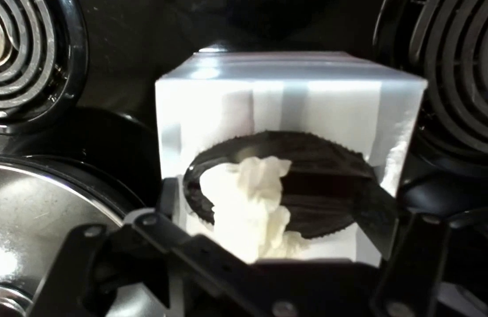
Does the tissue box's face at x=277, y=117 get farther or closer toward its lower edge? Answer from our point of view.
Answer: Farther
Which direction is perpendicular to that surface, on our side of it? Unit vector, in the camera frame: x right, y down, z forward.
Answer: [0.01, 0.42, -0.91]
